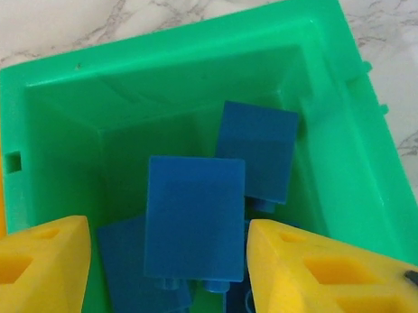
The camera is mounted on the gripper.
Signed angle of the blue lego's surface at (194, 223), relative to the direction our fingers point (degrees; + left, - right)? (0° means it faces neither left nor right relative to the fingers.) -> 6
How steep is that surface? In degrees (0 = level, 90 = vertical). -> 4 degrees
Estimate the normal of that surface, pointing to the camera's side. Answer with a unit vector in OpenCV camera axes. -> x=0.03, y=-0.09, z=-1.00
